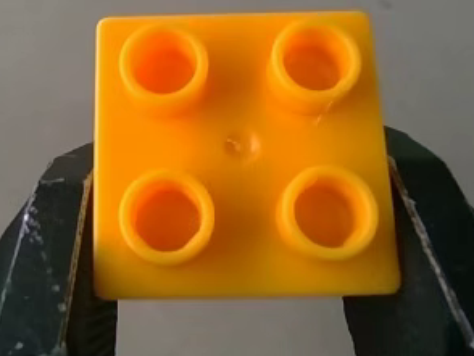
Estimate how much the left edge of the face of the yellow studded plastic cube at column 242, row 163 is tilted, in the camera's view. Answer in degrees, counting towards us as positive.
5
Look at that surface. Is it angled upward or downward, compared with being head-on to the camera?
up
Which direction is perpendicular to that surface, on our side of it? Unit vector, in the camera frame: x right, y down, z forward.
x=0.08, y=-0.19, z=-0.98
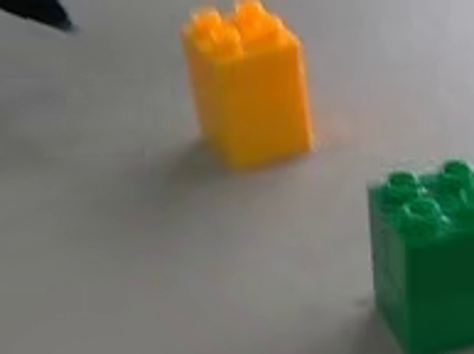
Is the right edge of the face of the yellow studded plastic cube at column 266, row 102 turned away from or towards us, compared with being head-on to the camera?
away
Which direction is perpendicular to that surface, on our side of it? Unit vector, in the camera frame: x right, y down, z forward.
x=0.30, y=0.43, z=-0.85
